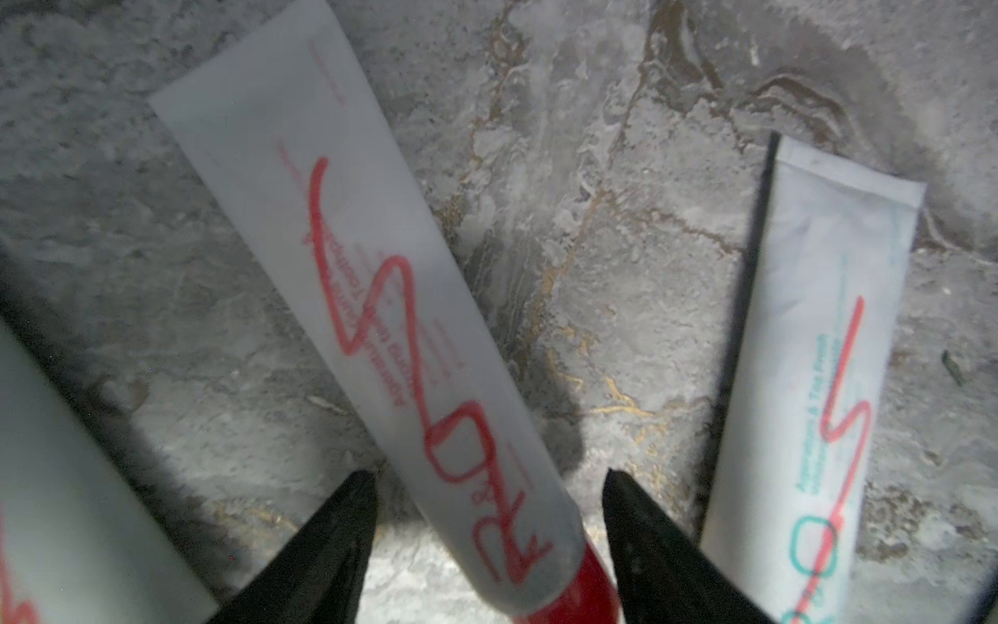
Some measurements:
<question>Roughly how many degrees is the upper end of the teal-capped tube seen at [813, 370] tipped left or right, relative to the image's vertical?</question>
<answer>right by 10°</answer>
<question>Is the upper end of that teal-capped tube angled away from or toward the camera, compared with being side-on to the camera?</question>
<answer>away</answer>
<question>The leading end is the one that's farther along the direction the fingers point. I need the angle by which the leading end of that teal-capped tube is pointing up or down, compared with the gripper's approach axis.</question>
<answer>up by 57°</answer>
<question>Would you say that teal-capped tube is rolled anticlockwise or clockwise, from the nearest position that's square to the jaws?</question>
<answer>clockwise</answer>
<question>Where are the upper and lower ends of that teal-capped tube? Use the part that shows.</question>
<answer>[856, 126] and [769, 616]</answer>
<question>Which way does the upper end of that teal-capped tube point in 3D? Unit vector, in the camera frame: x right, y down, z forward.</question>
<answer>x=0.28, y=-0.96, z=0.07</answer>
